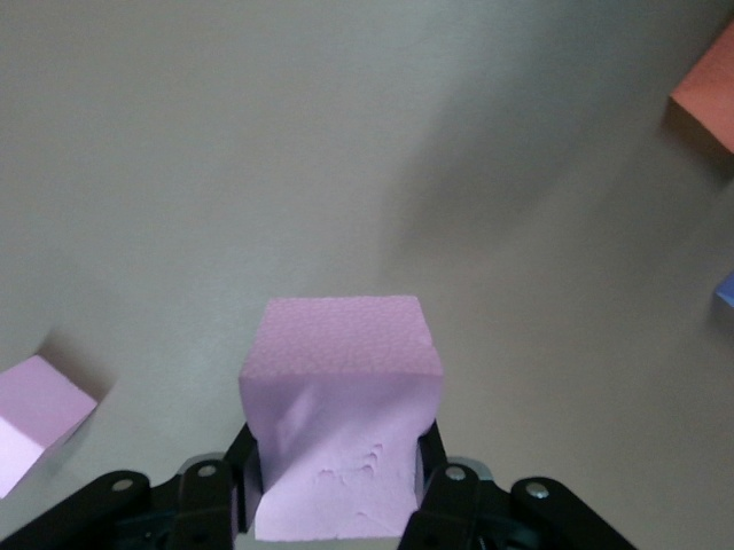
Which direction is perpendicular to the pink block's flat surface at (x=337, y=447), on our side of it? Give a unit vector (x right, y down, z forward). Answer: (0.07, 0.31, -0.95)
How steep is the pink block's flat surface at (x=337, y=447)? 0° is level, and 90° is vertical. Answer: 8 degrees.
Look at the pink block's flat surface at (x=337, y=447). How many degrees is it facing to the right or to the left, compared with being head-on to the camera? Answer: To the right by 1 degree.
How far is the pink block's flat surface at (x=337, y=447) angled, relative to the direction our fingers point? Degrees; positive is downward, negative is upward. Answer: 14
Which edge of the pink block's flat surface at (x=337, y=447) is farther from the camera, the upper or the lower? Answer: The lower edge.
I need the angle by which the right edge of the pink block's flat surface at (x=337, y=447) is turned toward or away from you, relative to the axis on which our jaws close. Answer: Away from me by 4 degrees.
